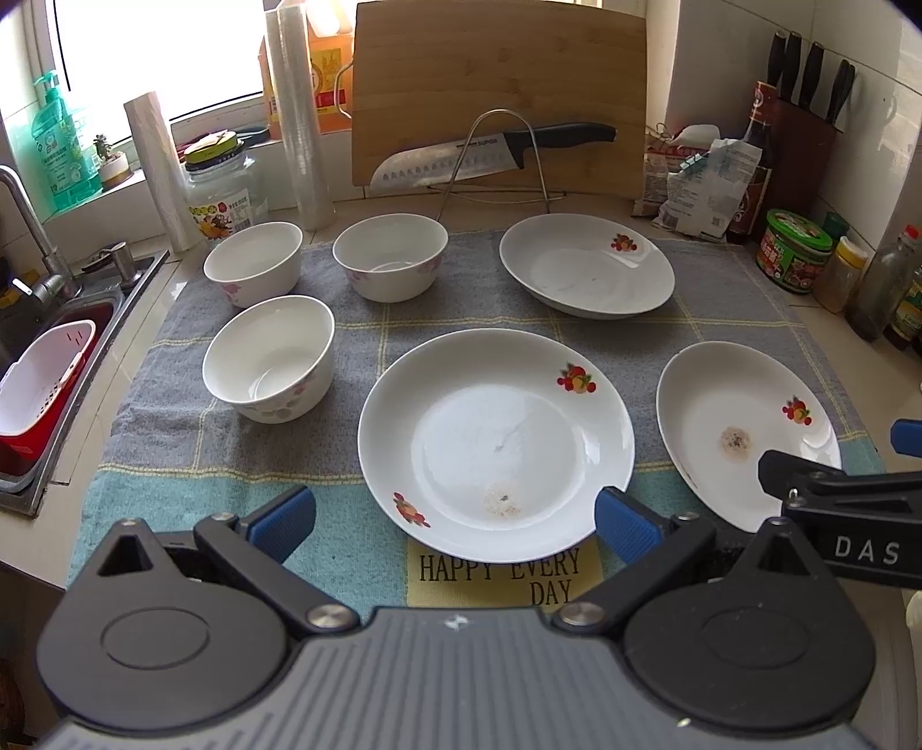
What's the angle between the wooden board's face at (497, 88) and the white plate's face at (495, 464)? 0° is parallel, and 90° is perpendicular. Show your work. Normal (right, down, forward): [-0.04, 0.45, -0.89]
Other normal: [0.01, -0.65, -0.76]
Result: 68 deg.
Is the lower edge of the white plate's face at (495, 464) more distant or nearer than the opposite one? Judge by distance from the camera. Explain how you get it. Normal (right, down, forward): [0.01, -0.65, -0.76]
Result: Nearer.
